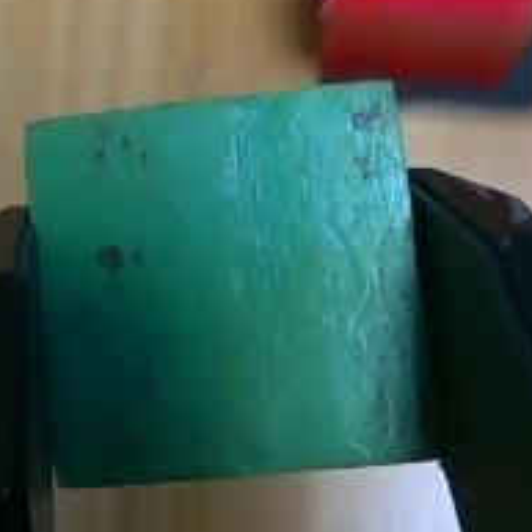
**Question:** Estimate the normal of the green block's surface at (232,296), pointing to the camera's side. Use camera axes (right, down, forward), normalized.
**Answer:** (0.04, 0.00, -1.00)

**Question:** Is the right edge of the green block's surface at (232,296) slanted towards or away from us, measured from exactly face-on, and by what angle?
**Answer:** Away from us by 1°.

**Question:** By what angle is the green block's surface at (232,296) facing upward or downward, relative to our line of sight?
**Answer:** Downward by 1°.

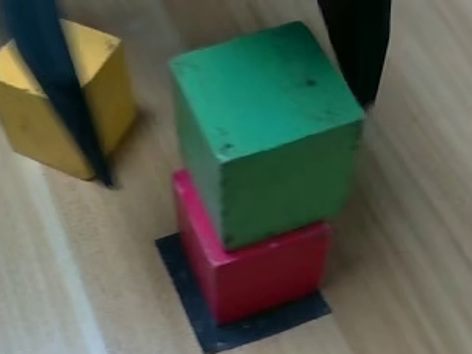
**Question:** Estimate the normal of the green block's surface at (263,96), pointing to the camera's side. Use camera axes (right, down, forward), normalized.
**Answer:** (-0.03, -0.68, -0.73)

